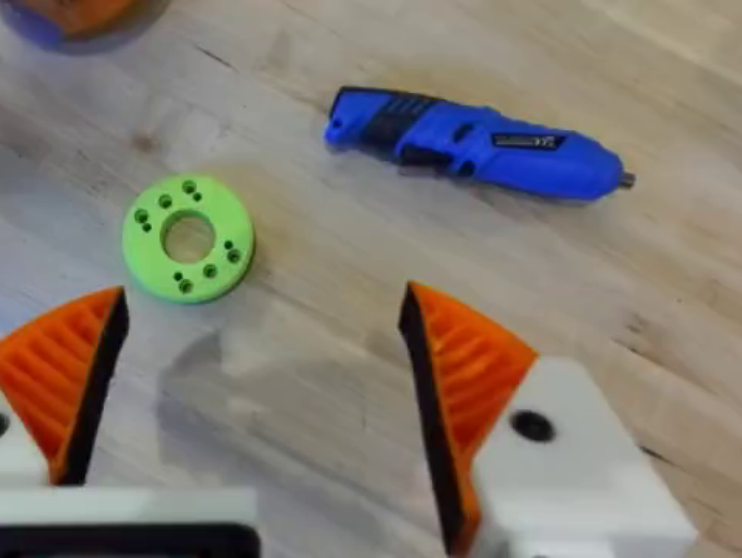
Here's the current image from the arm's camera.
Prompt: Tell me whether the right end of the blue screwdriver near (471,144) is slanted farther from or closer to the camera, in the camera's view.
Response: Farther

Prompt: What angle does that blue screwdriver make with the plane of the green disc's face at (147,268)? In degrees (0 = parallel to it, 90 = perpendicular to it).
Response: 4 degrees

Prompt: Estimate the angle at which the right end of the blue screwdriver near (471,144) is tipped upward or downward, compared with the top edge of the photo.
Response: Down by 14 degrees

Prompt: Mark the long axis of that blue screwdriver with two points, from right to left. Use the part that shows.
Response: (633,184) and (331,109)

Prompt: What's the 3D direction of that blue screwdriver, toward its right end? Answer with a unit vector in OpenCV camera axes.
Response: (0.96, 0.27, 0.12)

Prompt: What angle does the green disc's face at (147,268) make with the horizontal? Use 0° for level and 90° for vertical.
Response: 0 degrees

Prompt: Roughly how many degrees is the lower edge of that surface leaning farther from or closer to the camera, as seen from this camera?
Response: Closer by 9 degrees

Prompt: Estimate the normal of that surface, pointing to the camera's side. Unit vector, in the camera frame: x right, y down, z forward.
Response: (0.22, -0.13, -0.97)

